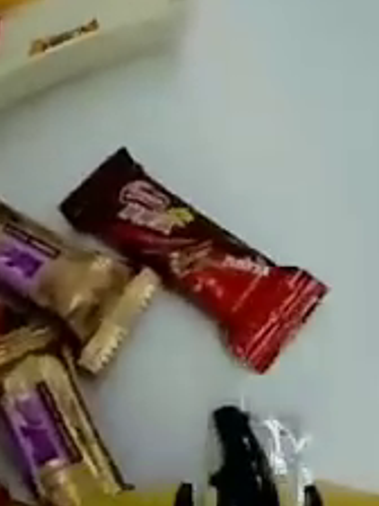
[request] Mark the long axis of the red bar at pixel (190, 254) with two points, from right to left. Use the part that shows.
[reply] (298, 335) and (83, 173)
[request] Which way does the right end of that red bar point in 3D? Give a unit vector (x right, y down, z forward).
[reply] [0.75, 0.57, -0.34]
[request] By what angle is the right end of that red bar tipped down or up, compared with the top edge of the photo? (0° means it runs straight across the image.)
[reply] down by 37°
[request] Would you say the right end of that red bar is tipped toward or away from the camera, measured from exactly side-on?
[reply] toward
